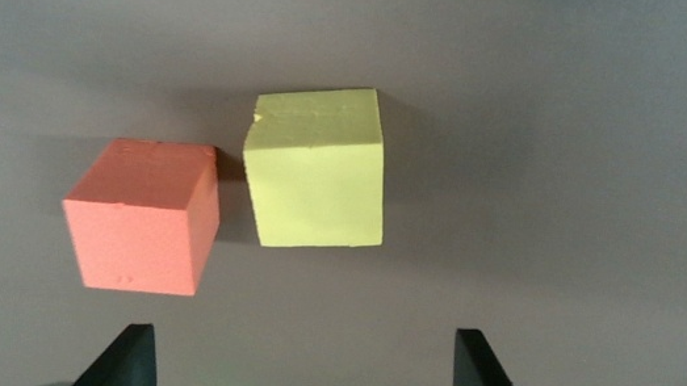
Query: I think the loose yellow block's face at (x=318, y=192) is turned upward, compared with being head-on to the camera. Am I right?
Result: No
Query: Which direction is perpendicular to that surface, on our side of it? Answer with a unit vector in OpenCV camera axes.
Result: (0.00, 0.58, -0.81)
